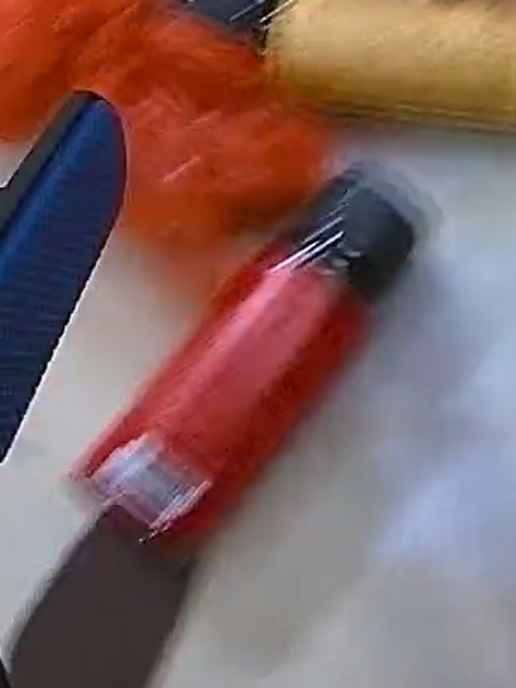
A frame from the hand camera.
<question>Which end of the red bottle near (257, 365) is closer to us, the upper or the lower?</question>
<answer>lower</answer>
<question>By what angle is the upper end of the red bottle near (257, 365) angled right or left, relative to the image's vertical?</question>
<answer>37° right</answer>
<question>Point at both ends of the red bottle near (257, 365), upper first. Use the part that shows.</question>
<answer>(385, 192) and (126, 531)</answer>
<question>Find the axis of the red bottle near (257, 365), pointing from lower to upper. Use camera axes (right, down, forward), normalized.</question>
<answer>x=0.59, y=-0.80, z=0.16</answer>
